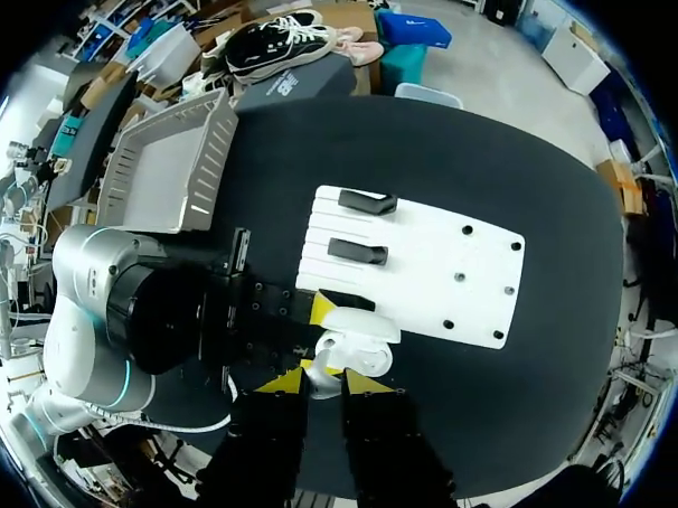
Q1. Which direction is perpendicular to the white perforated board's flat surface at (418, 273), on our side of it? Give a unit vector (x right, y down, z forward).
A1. (-0.15, -0.09, -0.99)

